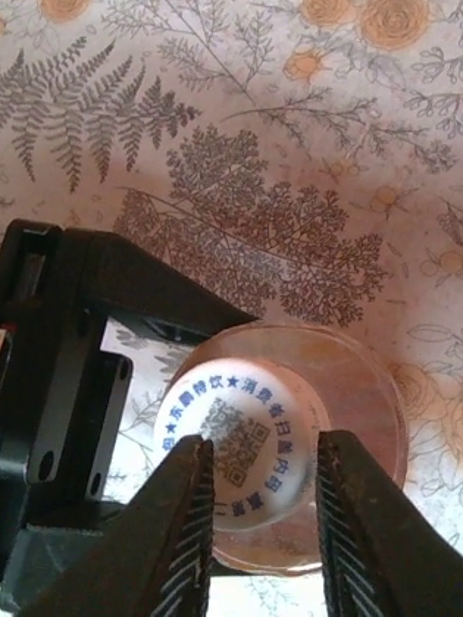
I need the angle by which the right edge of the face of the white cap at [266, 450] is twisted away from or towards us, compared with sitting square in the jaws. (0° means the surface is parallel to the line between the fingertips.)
Towards by 5 degrees.
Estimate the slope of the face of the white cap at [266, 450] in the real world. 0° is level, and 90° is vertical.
8 degrees.
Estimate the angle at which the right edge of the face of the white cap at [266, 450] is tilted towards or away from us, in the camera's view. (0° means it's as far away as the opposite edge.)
Towards by 5 degrees.
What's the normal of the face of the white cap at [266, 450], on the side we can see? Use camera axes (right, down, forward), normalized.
x=-0.14, y=-0.11, z=-0.98
